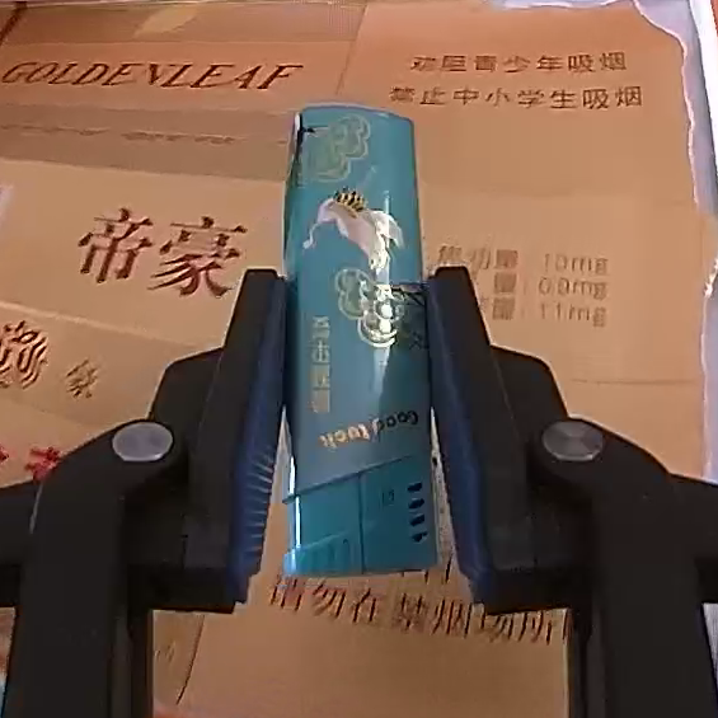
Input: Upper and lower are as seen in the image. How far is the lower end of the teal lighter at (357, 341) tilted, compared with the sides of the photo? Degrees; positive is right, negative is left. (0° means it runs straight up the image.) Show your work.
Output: Ends: lower (365, 574); upper (350, 105)
Result: 2
